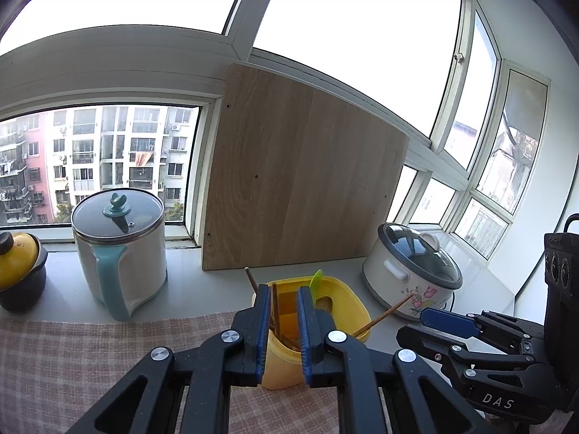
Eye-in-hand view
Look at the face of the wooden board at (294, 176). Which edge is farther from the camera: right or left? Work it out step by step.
Normal (right, down, forward): x=0.48, y=0.37, z=-0.80
Result: right
